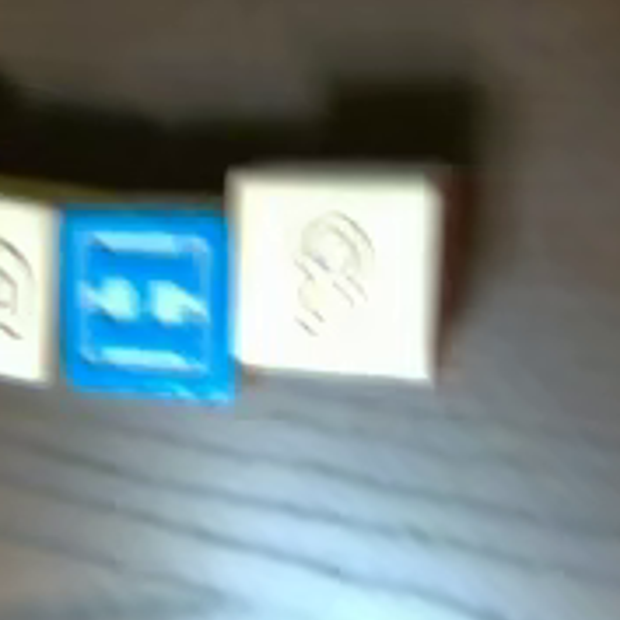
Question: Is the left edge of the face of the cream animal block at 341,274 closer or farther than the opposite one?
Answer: farther

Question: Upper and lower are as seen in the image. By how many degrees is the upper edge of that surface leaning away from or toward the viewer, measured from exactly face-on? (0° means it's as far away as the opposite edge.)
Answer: 7° toward

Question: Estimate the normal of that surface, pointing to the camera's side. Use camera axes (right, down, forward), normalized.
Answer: (-0.24, 0.14, -0.96)

